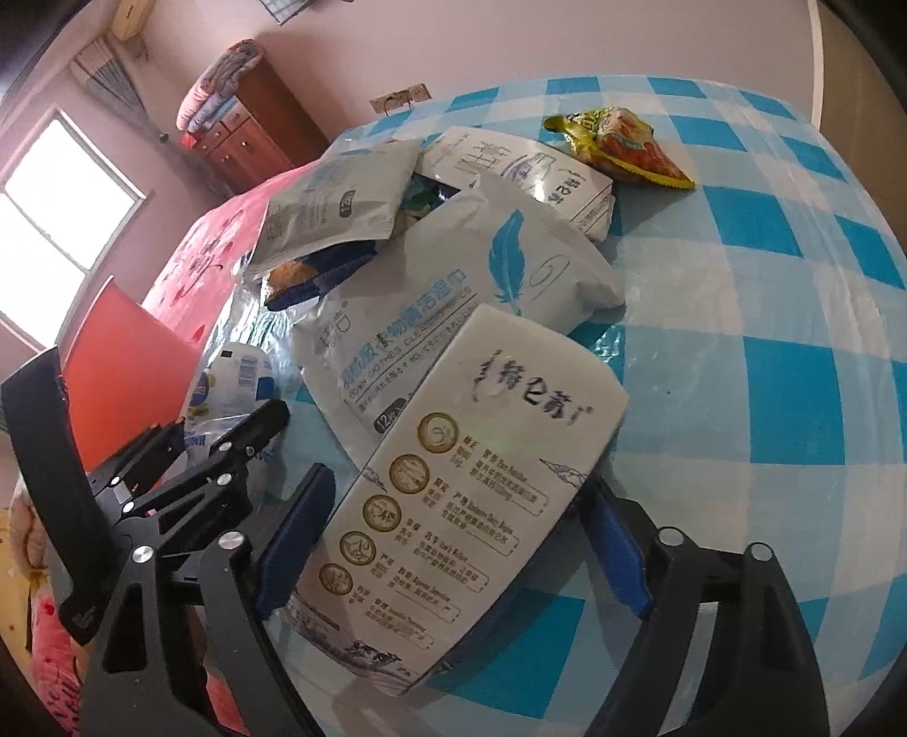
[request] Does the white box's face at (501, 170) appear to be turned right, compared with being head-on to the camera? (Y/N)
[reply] N
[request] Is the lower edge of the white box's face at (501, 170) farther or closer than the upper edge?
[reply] closer
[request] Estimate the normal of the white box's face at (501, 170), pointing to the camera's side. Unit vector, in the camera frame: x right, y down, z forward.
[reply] (-0.41, -0.26, -0.87)
